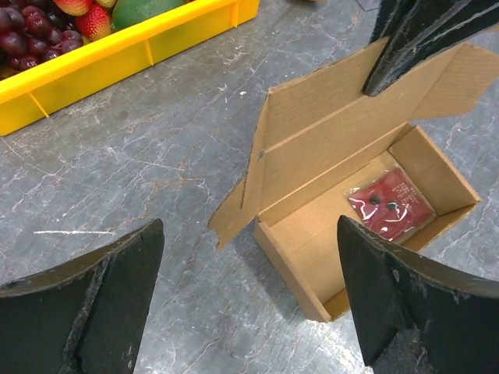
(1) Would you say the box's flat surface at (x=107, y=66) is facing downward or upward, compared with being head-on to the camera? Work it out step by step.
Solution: Normal (right, down, forward): [0.61, 0.78, -0.08]
Result: downward
